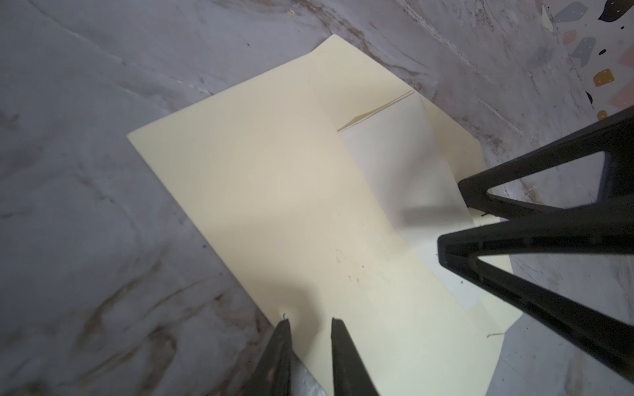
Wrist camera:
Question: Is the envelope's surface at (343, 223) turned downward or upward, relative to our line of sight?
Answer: up

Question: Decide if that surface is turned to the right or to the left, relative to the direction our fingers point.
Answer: right

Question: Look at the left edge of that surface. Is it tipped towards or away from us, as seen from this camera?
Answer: towards

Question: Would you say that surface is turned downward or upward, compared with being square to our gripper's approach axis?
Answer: up

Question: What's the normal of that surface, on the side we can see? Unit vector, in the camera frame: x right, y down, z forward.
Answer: (0.39, -0.25, -0.89)

